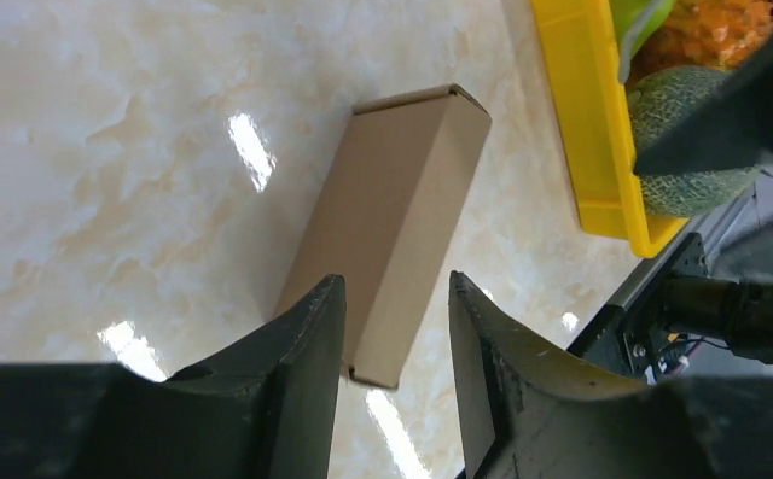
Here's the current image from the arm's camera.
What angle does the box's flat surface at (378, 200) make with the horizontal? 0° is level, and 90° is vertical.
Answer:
90 degrees
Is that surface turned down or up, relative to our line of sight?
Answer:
Up
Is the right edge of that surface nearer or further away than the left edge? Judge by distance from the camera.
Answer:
Nearer
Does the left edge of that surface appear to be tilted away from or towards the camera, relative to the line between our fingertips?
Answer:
Away
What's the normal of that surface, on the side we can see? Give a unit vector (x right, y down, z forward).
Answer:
[-0.72, -0.36, -0.59]
